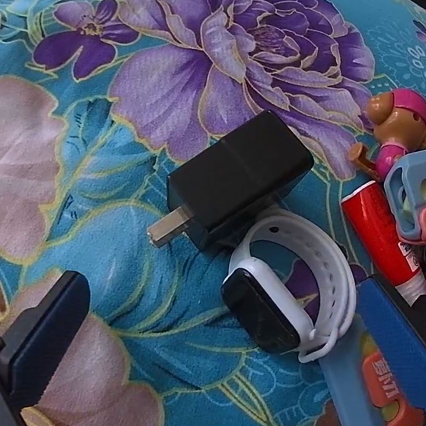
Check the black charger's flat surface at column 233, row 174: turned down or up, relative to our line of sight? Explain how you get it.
Normal (right, down, forward): (0.06, -0.27, -0.96)
Result: up
